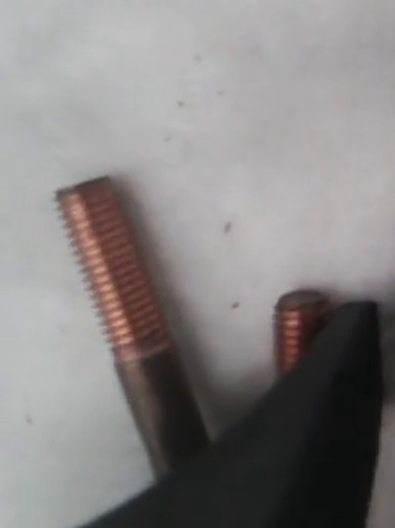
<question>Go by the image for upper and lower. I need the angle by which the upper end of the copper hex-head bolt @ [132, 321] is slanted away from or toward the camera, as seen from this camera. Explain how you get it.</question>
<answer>Ends: upper [80, 184]; lower [184, 462]
Axis, lower to upper (right, down, forward): x=-0.33, y=-0.93, z=-0.17
Result: toward by 12 deg</answer>
